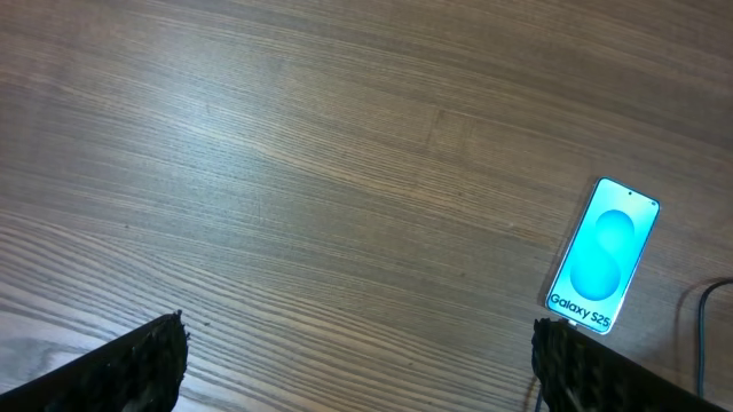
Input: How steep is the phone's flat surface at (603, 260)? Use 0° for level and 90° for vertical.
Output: 2 degrees
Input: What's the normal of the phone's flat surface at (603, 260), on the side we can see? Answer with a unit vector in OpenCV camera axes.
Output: (-0.01, -0.05, -1.00)
